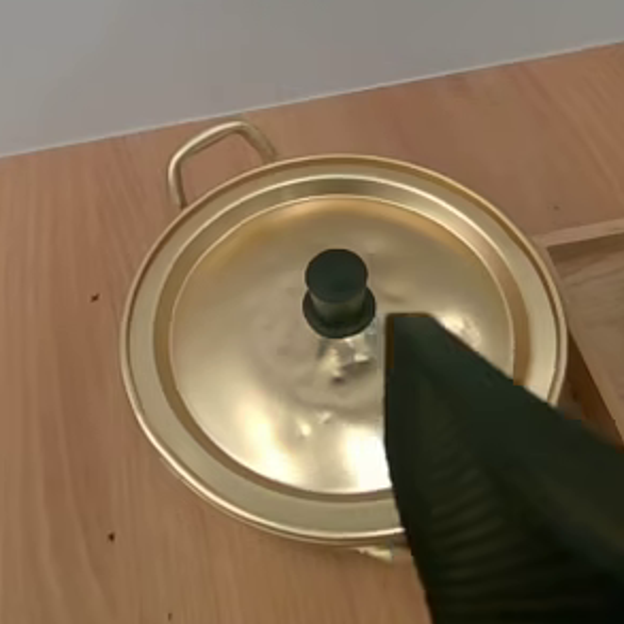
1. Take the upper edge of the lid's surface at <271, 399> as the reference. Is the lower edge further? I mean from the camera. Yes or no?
no
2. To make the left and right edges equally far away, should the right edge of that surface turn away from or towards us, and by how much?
turn it away from us by 4°
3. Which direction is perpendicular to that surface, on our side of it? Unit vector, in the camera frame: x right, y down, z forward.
(-0.02, -0.55, -0.84)
